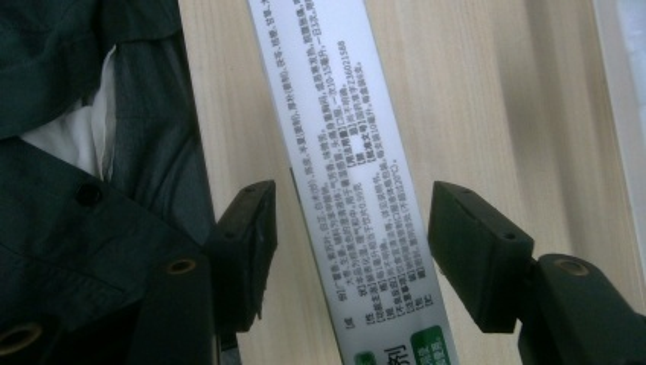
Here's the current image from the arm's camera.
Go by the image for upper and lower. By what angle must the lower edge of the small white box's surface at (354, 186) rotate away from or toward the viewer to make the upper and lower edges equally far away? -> turn it 3° toward the viewer
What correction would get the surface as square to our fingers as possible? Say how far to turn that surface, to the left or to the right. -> turn it 1° left
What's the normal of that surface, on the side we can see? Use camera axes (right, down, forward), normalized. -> (0.03, 0.04, -1.00)
